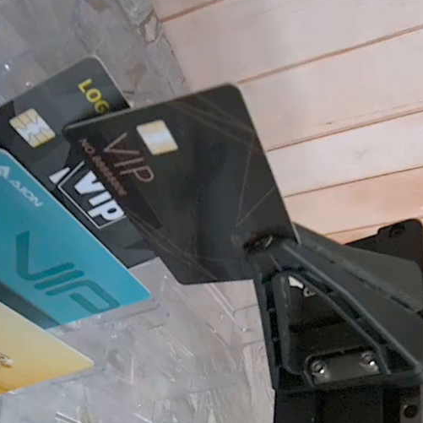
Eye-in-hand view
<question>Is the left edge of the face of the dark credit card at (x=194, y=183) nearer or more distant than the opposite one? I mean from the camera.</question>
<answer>More distant.</answer>
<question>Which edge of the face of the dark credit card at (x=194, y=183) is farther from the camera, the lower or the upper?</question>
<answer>Lower.</answer>
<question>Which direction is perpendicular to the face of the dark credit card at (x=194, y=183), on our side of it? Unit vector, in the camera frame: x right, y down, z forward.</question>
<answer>[-0.11, 0.79, -0.60]</answer>
